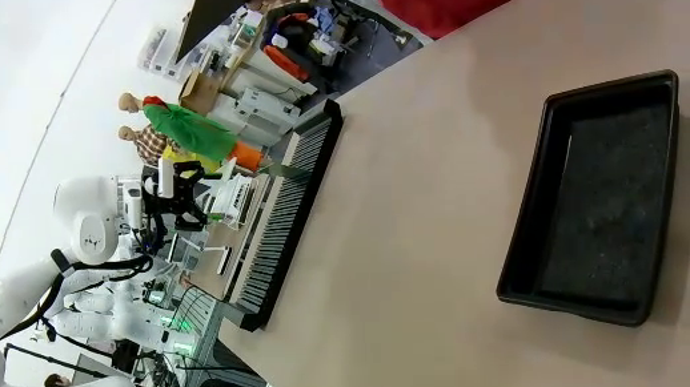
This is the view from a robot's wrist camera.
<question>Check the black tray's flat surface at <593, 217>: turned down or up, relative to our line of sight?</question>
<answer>up</answer>
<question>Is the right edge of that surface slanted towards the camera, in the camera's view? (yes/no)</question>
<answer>yes</answer>
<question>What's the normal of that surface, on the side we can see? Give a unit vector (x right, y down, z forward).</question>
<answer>(-0.84, -0.42, -0.35)</answer>
